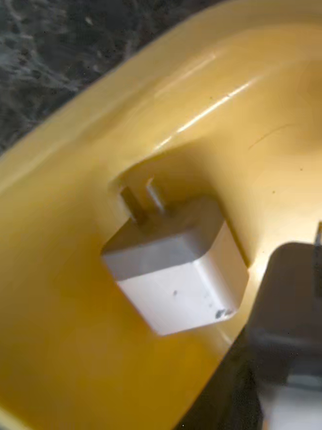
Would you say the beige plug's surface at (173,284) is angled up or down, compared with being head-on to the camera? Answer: Down.
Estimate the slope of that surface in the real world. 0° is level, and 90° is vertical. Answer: 1 degree.
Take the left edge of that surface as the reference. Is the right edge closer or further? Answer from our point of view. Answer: Closer.
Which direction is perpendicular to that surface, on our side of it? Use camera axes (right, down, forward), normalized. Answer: x=-0.40, y=0.52, z=-0.75
